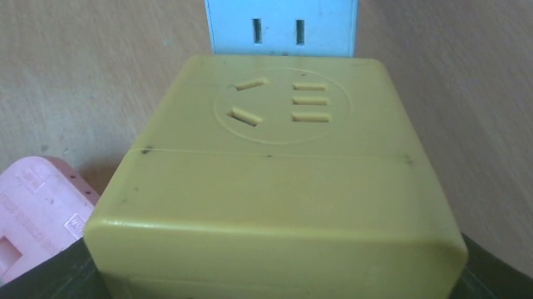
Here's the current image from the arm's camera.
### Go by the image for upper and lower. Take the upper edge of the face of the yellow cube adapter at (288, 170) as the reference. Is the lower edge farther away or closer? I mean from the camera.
Closer

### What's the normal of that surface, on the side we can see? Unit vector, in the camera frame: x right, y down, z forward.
(0.00, -0.76, -0.65)

